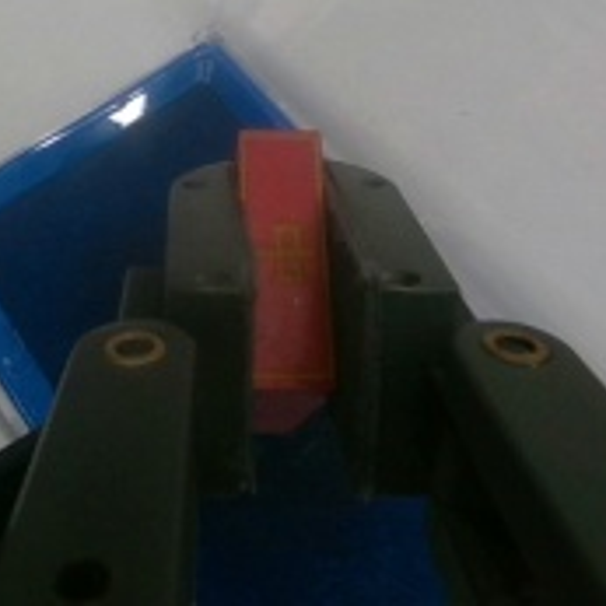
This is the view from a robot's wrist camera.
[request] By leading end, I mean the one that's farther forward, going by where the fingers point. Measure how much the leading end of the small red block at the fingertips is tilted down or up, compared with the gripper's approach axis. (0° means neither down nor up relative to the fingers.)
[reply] 44 degrees up.
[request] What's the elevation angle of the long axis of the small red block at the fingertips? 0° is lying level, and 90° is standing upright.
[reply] 0 degrees.
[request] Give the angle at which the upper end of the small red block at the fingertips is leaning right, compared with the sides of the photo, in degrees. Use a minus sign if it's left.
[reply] -3
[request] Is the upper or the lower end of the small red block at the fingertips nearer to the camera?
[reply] The lower end.
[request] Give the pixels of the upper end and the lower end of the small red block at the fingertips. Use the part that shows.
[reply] <281, 129> and <298, 428>
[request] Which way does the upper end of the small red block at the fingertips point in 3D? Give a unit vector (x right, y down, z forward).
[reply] x=-0.05, y=-0.94, z=0.32
